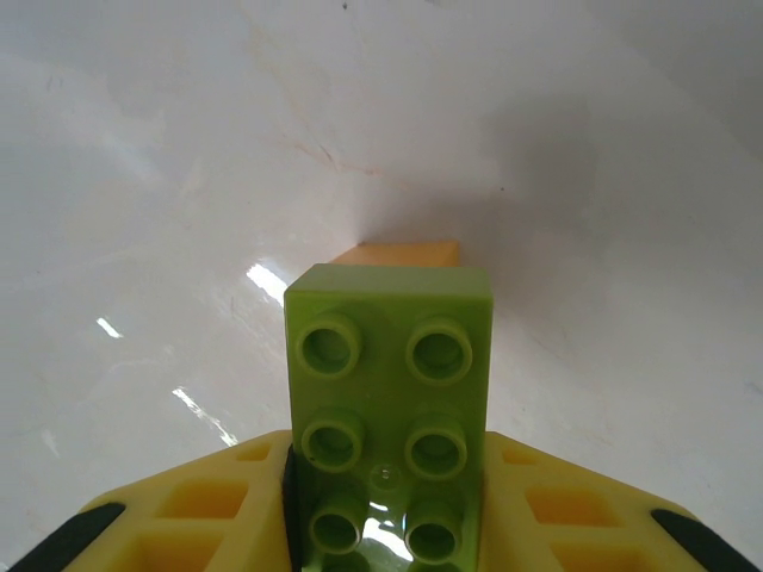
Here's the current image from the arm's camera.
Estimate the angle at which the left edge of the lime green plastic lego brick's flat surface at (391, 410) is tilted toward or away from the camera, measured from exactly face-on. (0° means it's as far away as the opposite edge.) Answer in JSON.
{"direction": "away", "degrees": 6}
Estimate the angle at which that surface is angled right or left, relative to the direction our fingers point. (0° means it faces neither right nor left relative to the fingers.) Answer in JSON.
{"direction": "left", "degrees": 6}
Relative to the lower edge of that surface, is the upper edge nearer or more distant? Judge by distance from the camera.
nearer
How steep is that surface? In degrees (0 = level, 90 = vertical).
10°
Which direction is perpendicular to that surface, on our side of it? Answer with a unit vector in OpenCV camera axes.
[-0.11, 0.23, -0.97]
